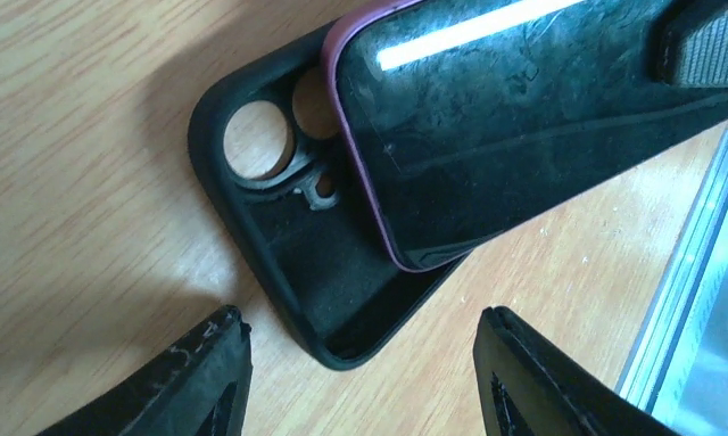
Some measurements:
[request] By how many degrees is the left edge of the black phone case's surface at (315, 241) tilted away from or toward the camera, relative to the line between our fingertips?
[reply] 40° toward the camera.
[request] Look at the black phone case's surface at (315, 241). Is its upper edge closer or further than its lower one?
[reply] Closer.
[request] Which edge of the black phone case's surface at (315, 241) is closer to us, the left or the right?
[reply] The left edge.
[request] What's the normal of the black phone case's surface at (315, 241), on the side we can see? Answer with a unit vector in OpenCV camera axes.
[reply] (0.64, 0.21, -0.74)
